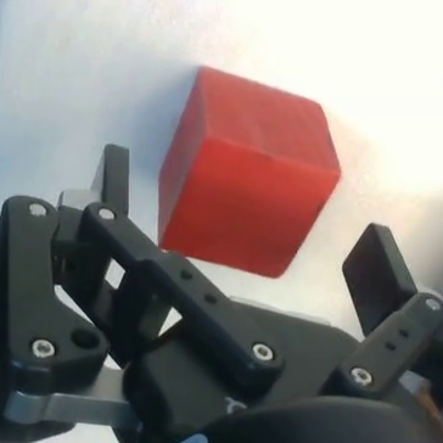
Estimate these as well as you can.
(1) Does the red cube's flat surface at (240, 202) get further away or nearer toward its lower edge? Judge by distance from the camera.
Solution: further away
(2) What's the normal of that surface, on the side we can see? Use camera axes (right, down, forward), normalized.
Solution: (0.04, 0.58, -0.81)
